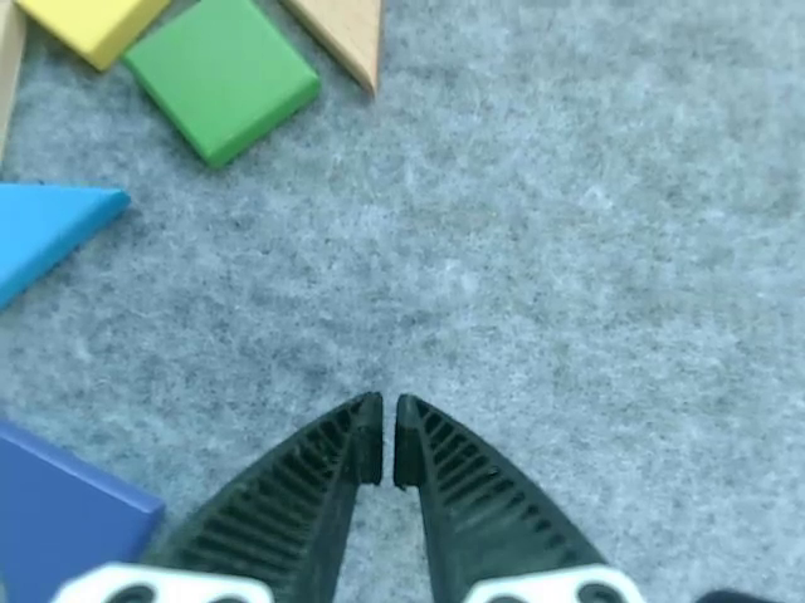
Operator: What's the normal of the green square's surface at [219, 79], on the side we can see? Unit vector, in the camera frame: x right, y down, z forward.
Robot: (0.02, -0.13, -0.99)
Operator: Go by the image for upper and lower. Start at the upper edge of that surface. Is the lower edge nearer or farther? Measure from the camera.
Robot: nearer
